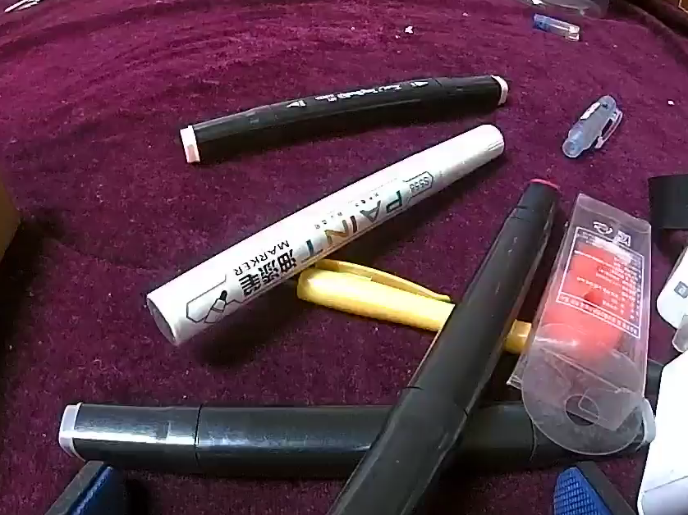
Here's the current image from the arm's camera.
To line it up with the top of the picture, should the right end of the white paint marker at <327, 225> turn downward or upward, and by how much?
Turn it 29° downward
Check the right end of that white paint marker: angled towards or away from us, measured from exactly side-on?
Away from us
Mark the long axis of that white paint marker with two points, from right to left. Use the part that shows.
<502, 136> and <157, 324>
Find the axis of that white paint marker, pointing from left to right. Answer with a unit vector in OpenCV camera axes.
[0.72, -0.44, 0.54]
